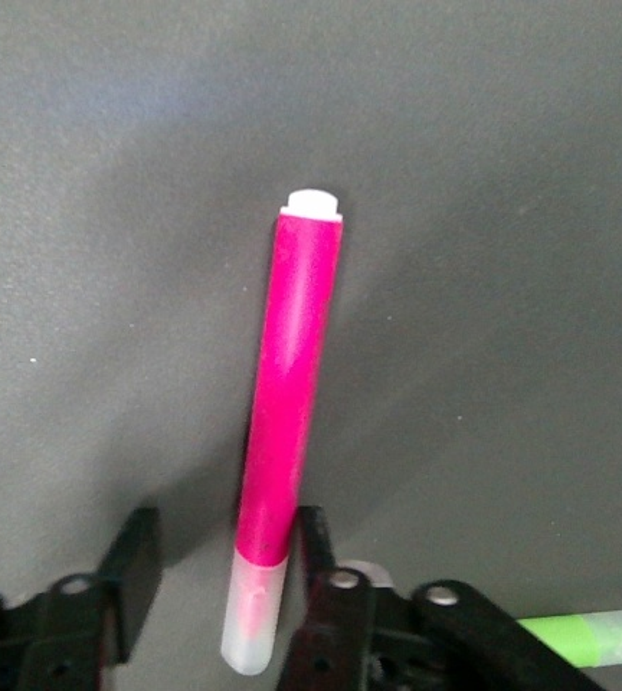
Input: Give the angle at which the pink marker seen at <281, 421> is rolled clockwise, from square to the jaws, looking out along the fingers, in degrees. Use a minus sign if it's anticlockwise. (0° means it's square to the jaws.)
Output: 9
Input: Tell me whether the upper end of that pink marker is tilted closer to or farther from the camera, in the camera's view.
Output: closer
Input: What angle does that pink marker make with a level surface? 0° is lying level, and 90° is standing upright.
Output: 1°
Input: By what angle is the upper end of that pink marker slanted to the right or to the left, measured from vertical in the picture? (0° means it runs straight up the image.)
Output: 8° right
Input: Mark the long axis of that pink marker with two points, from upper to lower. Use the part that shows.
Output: <315, 190> and <244, 674>
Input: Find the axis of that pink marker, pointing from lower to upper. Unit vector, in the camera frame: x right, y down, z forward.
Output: (0.15, -0.96, -0.22)
